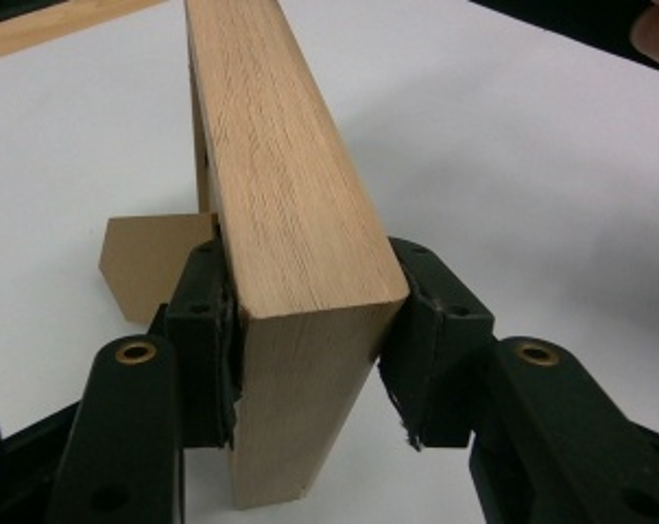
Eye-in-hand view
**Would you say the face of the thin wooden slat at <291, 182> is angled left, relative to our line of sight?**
Nope.

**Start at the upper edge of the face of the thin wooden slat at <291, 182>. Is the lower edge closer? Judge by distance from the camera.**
Yep.

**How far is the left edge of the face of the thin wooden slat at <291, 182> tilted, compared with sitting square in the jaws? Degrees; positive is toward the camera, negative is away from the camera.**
5

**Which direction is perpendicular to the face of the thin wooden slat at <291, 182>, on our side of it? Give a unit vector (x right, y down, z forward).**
x=0.19, y=-0.60, z=-0.78

